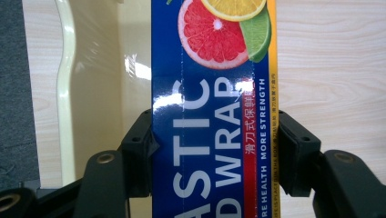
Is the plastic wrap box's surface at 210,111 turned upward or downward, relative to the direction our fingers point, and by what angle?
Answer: Upward by 20 degrees.
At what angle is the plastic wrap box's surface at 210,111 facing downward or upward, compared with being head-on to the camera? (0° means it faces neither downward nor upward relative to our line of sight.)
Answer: Upward by 2 degrees.
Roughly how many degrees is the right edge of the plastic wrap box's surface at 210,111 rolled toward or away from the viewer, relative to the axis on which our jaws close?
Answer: Away from the viewer by 2 degrees.
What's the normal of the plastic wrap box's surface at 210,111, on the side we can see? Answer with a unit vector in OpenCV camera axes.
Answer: [0.04, -0.04, -1.00]
